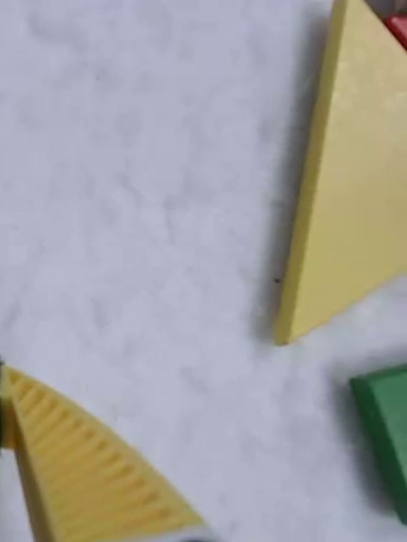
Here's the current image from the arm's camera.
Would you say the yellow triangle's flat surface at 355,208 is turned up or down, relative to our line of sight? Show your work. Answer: Normal (right, down, forward): (0.26, -0.16, -0.95)
Result: up
